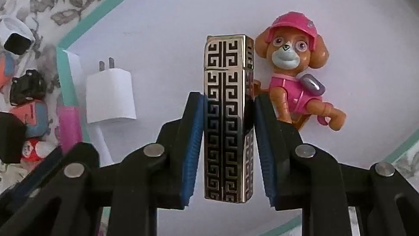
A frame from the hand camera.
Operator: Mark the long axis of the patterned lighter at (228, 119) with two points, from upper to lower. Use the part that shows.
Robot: (230, 34) and (227, 203)
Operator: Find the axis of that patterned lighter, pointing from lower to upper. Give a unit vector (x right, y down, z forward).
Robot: (0.02, -0.99, -0.10)
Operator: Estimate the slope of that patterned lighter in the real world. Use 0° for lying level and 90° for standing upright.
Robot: 8°
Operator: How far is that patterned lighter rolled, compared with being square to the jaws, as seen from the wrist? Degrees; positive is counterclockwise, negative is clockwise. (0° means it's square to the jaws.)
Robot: -1
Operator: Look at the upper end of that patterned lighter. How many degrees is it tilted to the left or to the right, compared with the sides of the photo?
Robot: 1° to the right
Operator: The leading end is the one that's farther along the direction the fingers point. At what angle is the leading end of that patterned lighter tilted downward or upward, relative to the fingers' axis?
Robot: 62° upward
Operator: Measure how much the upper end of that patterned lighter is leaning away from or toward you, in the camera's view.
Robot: 7° toward me
